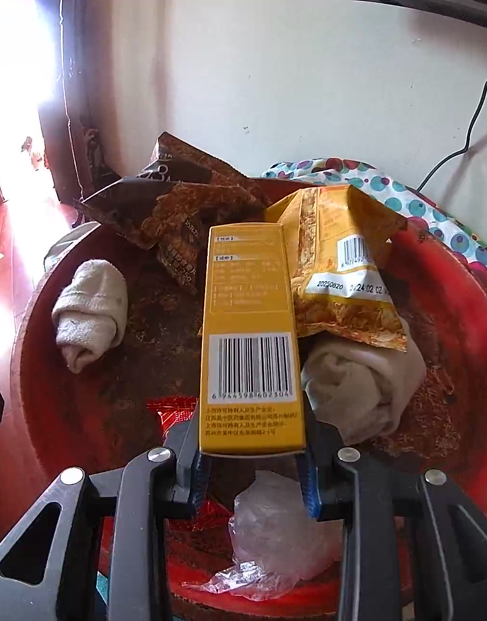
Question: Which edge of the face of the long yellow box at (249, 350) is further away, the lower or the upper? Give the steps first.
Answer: Normal (right, down, forward): (-0.03, -0.47, -0.88)
Result: upper

